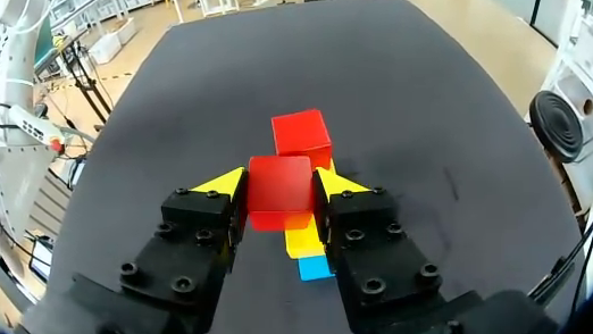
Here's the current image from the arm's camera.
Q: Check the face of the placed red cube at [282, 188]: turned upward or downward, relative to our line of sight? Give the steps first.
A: Normal (right, down, forward): x=0.01, y=-0.45, z=-0.90
Result: up
